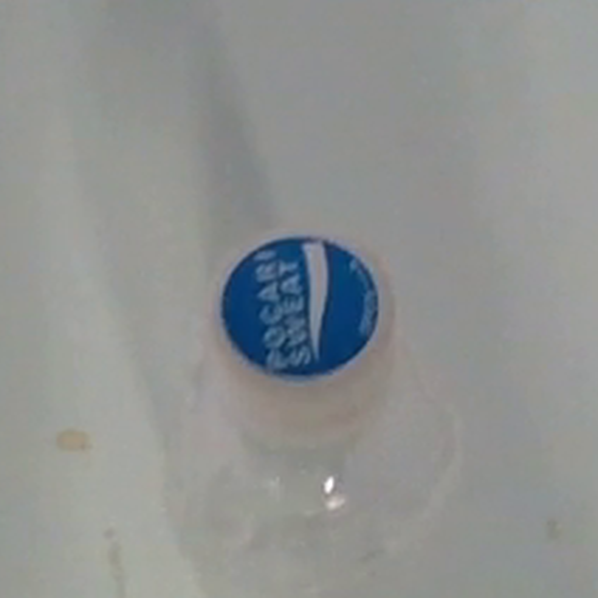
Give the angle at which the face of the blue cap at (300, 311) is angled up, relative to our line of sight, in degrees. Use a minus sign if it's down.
25
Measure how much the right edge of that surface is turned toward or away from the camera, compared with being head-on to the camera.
2° toward the camera
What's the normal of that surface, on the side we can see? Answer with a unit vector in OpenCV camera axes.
[-0.03, -0.43, -0.90]
